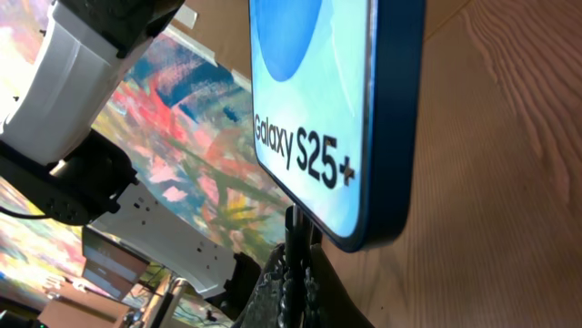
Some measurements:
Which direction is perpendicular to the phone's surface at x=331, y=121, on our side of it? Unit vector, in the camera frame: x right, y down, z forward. x=-0.94, y=0.06, z=-0.34
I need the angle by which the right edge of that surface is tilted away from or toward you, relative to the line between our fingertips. Toward by 70 degrees
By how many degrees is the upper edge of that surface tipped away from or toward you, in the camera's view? 0 degrees
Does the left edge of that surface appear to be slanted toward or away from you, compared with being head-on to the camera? Away
